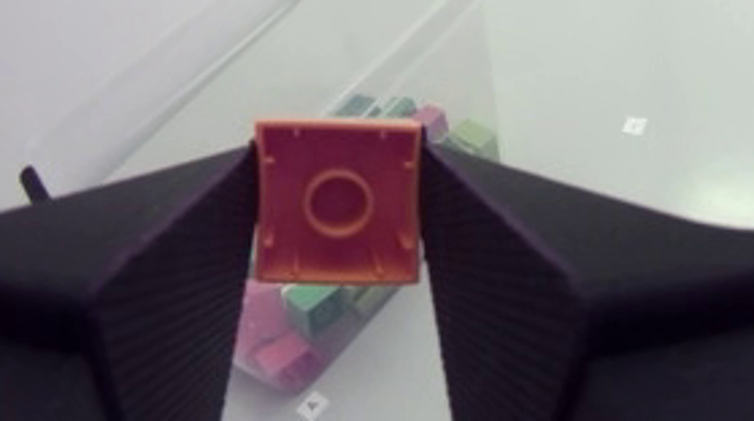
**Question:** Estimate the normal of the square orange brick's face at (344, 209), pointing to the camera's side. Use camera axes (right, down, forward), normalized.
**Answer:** (0.05, 0.25, -0.97)

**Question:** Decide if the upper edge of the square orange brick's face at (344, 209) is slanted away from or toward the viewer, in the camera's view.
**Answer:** Toward the viewer.

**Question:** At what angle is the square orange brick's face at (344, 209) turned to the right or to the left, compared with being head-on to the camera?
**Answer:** 0°.

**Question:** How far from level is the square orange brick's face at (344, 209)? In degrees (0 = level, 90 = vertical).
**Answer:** 57°.

